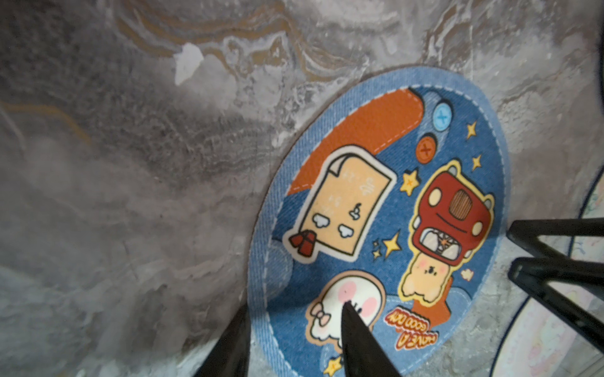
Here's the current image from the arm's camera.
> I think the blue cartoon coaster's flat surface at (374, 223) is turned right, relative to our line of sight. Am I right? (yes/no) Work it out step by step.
Normal (right, down, forward): x=0.36, y=0.23, z=-0.91
Result: Yes
